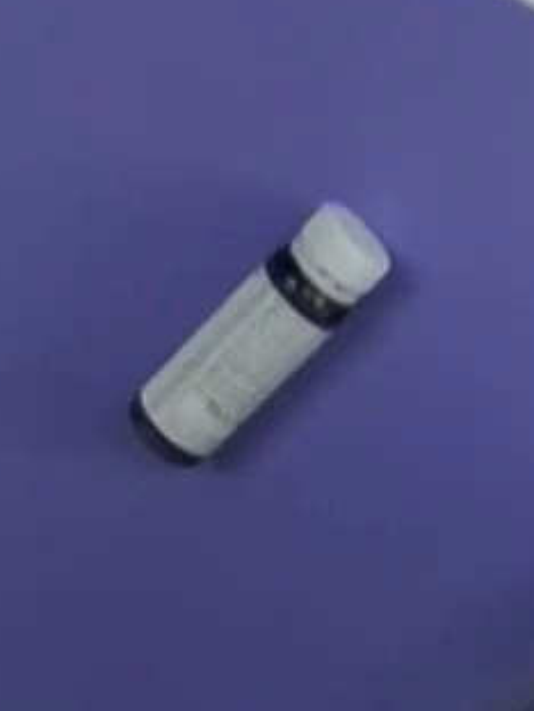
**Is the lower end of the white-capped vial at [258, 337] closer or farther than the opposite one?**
farther

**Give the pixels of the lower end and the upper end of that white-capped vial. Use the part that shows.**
[151, 447] and [367, 225]

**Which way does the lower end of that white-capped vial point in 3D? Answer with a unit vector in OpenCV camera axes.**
[-0.66, 0.67, 0.34]

